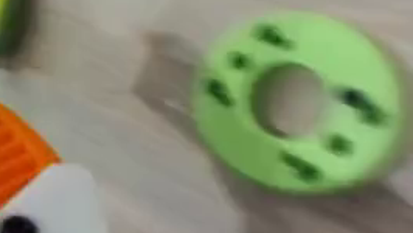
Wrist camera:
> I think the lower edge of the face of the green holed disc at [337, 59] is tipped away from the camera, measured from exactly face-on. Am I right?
nope
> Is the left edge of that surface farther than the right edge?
yep
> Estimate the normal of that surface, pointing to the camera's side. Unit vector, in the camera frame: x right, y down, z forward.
x=-0.37, y=-0.08, z=-0.93
